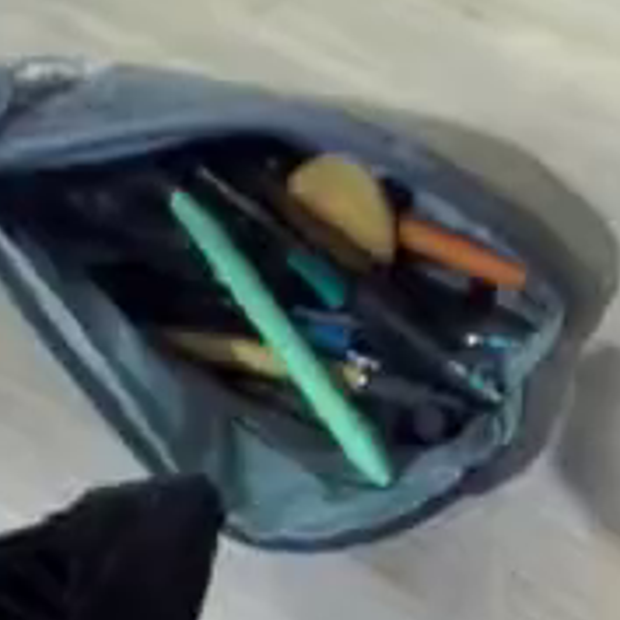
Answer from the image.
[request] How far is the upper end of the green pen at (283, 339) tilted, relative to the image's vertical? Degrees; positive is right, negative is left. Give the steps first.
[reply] Ends: upper (175, 188); lower (388, 484)
Result: -36
